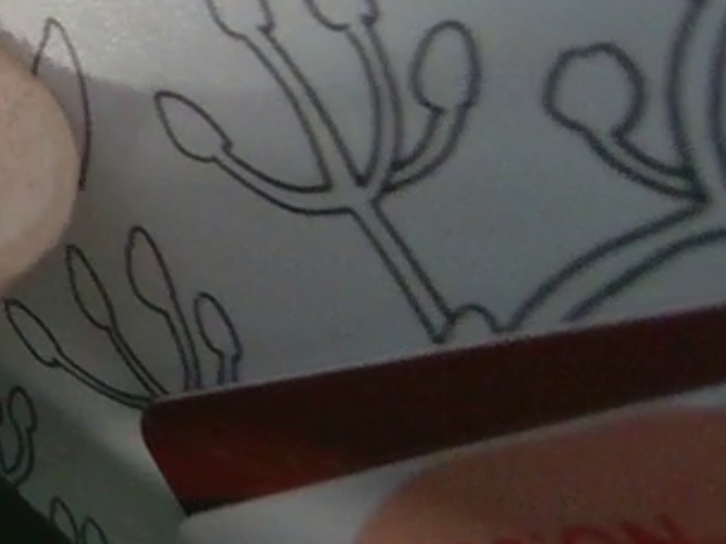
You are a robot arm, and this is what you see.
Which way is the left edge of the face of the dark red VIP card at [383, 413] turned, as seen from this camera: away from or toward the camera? Away from the camera
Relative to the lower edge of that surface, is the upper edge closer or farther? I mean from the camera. Closer
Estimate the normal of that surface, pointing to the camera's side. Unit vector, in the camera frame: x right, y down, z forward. x=-0.39, y=0.39, z=-0.83
